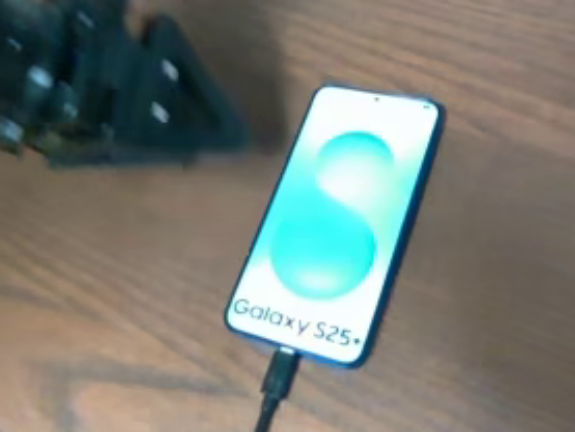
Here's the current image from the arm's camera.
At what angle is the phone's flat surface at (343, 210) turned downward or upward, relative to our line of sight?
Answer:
29° upward
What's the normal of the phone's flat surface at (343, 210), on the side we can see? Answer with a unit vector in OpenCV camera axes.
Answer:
x=-0.14, y=-0.47, z=-0.87
